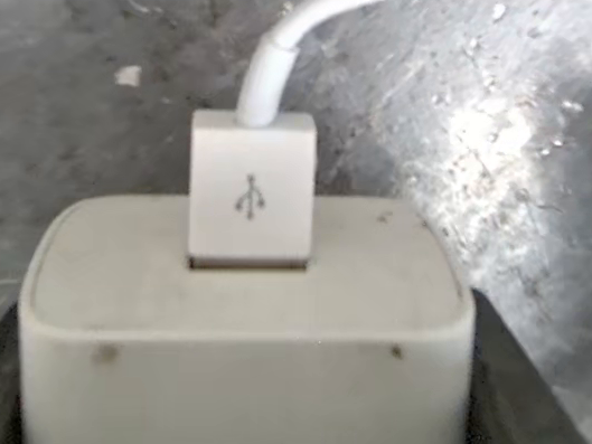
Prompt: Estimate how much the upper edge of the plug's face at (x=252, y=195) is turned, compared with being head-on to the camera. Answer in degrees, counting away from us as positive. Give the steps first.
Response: Normal (right, down, forward): (0.10, 0.43, -0.90)
Result: -24

